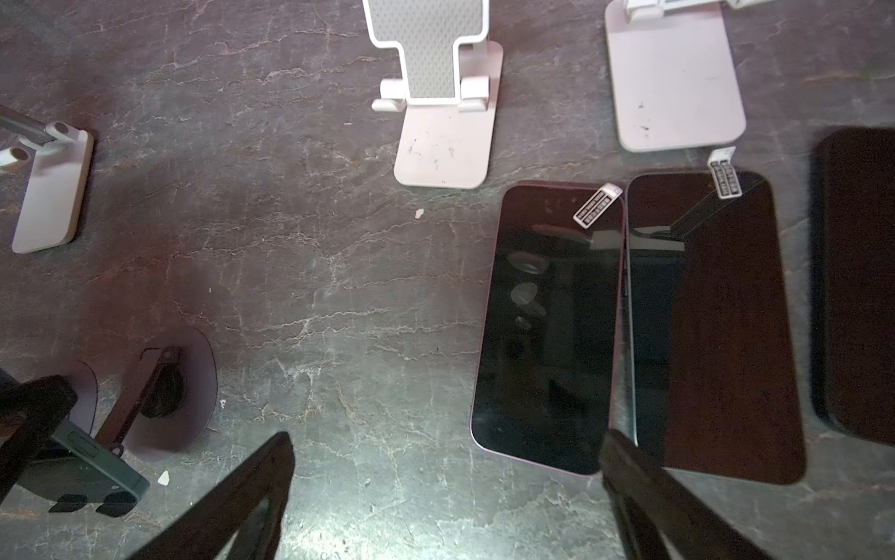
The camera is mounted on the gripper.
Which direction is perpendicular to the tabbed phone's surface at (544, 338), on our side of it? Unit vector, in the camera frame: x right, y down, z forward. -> [-0.20, -0.20, -0.96]
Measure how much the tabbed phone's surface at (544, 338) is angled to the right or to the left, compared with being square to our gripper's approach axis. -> left by 16 degrees
